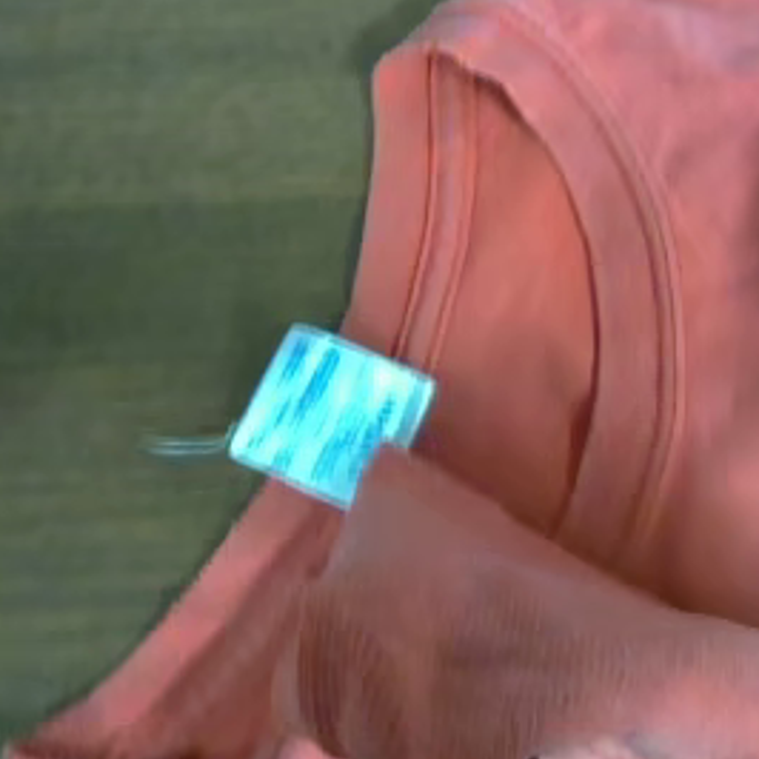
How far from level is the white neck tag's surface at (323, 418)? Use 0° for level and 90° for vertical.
4 degrees
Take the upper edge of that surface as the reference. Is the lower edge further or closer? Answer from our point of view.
closer
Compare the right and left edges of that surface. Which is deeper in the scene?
the left edge
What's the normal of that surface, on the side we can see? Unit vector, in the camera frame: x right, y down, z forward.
(-0.10, -0.22, -0.97)
